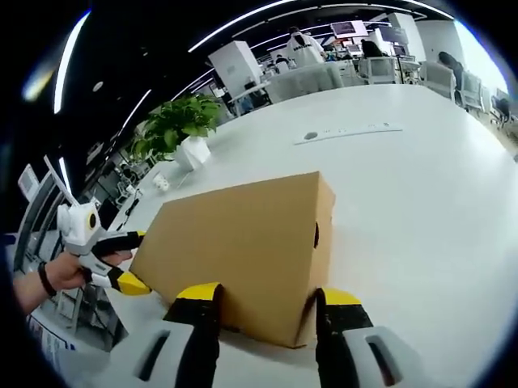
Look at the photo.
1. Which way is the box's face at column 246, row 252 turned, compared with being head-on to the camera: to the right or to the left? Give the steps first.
Normal (right, down, forward): (-0.44, -0.67, -0.60)
Result: Left
